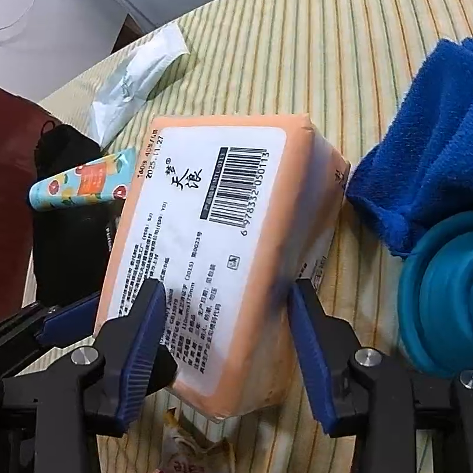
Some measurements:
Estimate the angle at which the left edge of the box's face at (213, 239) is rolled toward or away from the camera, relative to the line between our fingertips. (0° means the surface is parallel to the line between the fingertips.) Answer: Away by 36 degrees
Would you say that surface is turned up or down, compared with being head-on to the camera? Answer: Up
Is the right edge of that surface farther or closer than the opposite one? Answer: Closer
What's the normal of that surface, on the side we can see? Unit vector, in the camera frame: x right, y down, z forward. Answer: (-0.56, -0.19, -0.81)
